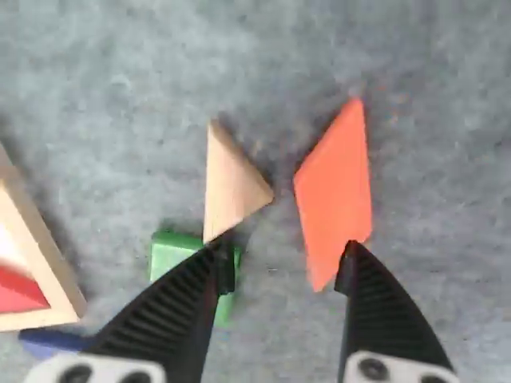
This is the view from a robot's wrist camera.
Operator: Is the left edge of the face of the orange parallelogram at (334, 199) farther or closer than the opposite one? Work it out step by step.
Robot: Normal (right, down, forward): [0.12, 0.47, -0.88]
Result: Closer
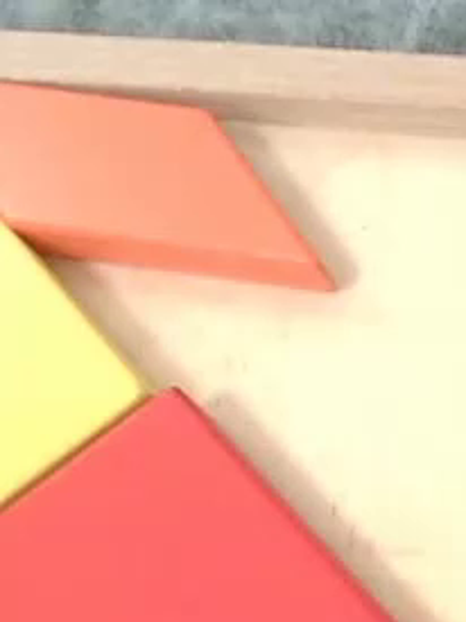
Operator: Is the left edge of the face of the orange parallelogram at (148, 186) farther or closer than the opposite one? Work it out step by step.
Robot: Normal (right, down, forward): [-0.36, -0.44, -0.82]
Result: Farther
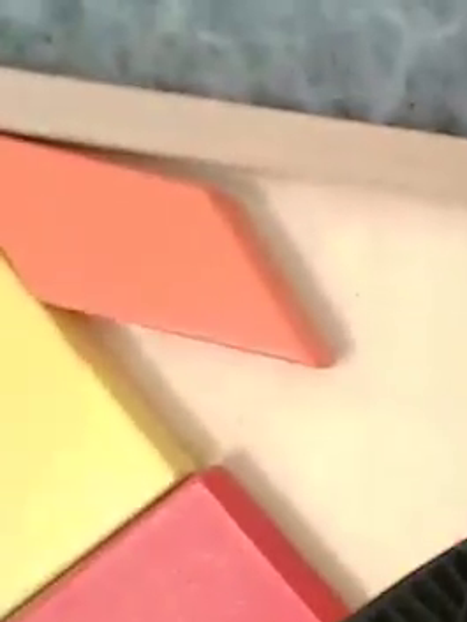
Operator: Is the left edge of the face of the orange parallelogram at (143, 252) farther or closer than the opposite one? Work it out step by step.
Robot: Normal (right, down, forward): [-0.38, 0.00, -0.93]
Result: Farther
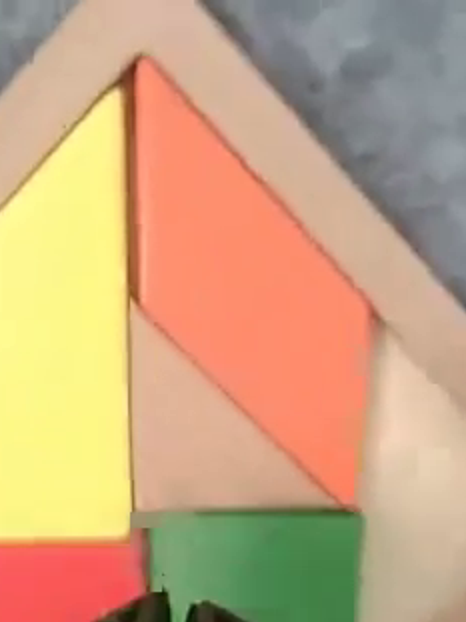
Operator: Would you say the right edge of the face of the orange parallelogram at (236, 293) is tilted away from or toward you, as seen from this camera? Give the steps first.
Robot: Normal (right, down, forward): [0.14, 0.07, -0.99]
Result: Away
